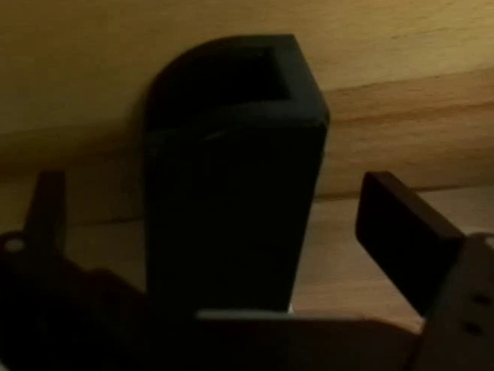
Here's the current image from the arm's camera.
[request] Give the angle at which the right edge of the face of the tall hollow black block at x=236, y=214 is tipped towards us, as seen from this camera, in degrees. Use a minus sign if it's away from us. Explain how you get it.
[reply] Normal (right, down, forward): [0.11, 0.67, -0.73]
Result: -7
